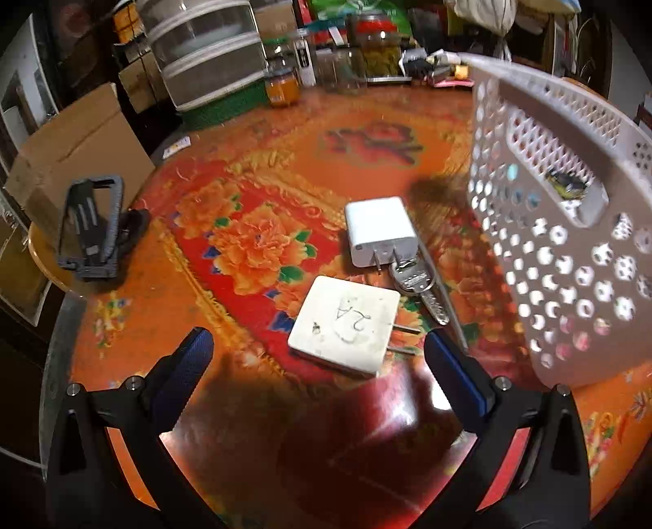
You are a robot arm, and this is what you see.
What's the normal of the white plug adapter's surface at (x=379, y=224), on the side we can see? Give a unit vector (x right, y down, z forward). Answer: x=-0.14, y=-0.60, z=-0.79
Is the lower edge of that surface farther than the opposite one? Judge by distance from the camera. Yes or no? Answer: No
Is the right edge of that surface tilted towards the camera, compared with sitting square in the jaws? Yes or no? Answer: Yes
